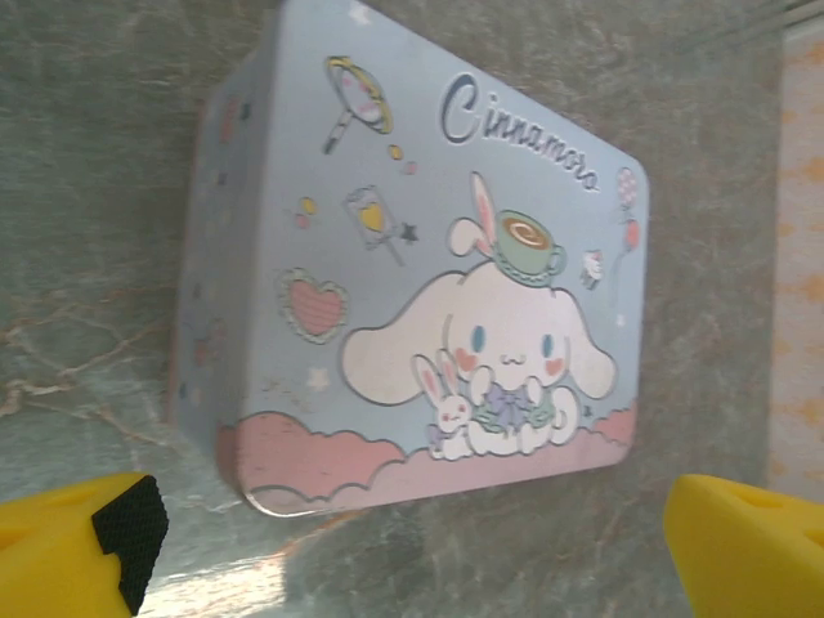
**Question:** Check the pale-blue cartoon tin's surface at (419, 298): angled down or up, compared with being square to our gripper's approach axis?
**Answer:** up

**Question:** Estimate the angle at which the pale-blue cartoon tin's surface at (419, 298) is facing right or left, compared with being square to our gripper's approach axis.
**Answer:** 42° right

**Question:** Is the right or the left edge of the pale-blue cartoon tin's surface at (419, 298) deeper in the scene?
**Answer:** the right edge

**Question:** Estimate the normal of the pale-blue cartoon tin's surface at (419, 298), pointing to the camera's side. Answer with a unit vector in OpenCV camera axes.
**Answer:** x=0.63, y=0.01, z=-0.78

